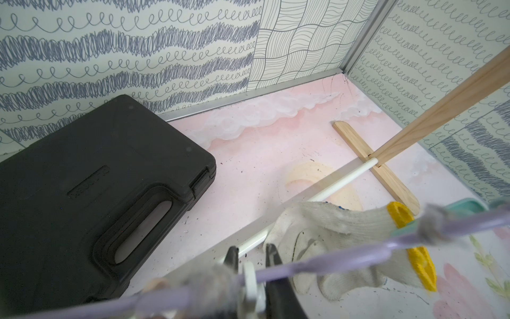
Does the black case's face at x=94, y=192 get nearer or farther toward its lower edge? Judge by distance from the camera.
nearer

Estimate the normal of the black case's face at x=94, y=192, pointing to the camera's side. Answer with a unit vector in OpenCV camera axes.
(0.22, -0.51, -0.83)

